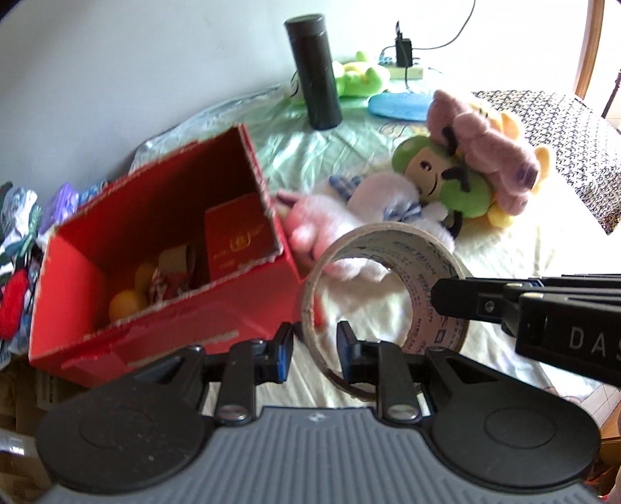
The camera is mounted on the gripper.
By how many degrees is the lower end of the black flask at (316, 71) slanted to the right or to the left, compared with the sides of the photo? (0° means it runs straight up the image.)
to the right by 12°
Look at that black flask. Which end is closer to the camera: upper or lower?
the upper end
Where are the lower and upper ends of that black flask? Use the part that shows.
(327, 129) and (303, 14)
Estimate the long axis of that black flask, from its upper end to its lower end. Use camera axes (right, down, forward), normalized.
x=0.19, y=0.54, z=0.82
